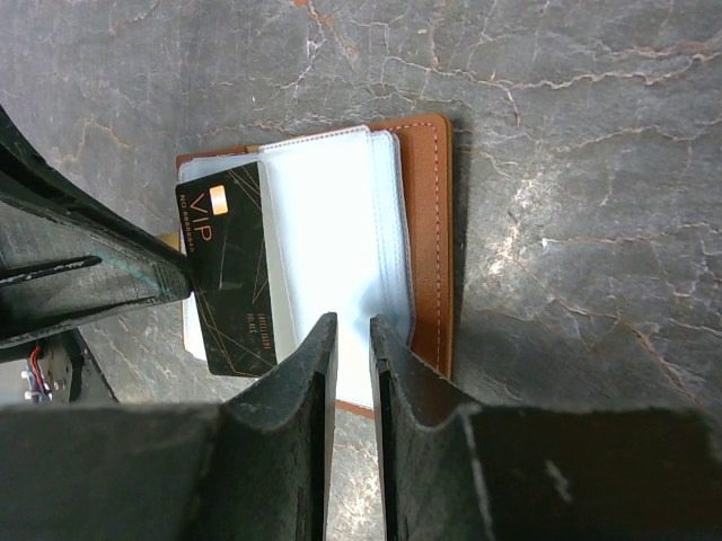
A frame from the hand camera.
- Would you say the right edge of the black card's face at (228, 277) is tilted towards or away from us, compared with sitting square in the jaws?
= towards
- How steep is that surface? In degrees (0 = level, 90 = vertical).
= 9 deg
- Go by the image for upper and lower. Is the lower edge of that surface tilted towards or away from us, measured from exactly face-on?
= away
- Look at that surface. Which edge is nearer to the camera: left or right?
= right
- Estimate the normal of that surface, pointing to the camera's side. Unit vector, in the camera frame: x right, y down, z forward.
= [-0.53, 0.15, -0.84]
